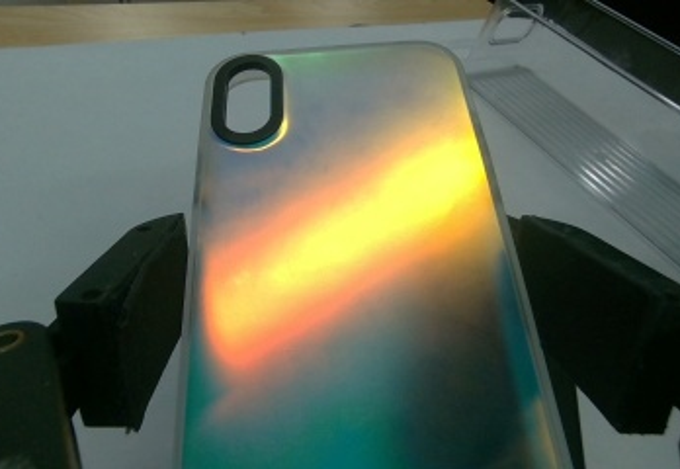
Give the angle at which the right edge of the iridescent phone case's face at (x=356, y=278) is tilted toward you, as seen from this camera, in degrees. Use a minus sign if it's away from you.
-7
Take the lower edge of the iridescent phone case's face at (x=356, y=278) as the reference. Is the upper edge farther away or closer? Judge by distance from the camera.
Farther away
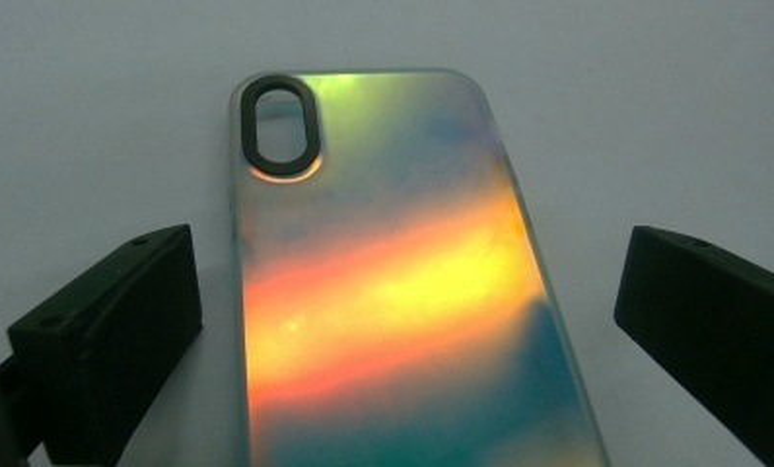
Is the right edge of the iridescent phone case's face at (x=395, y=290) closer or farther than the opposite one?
Farther
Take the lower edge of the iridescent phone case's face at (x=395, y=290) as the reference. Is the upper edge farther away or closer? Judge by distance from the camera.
Farther away
